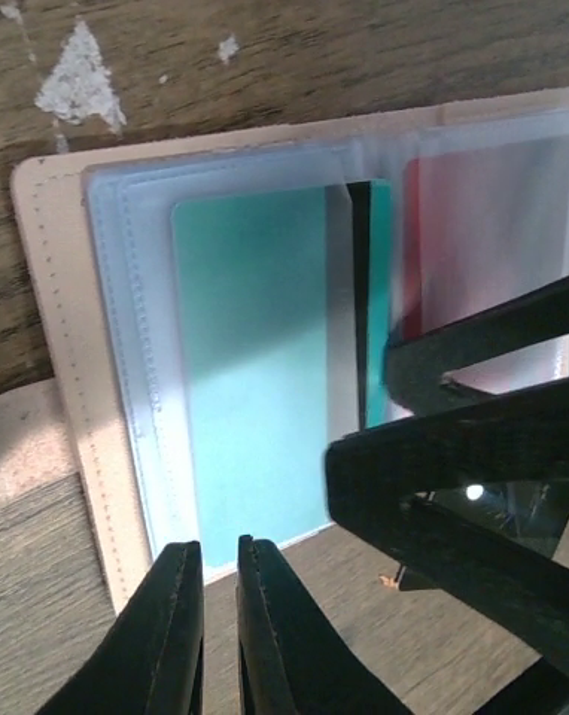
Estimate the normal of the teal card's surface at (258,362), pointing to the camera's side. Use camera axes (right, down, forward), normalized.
(0.49, 0.26, -0.83)
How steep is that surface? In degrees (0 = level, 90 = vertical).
4°
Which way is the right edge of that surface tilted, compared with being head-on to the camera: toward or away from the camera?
Away
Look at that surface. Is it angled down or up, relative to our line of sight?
Down
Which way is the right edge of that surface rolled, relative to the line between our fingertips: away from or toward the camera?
Away
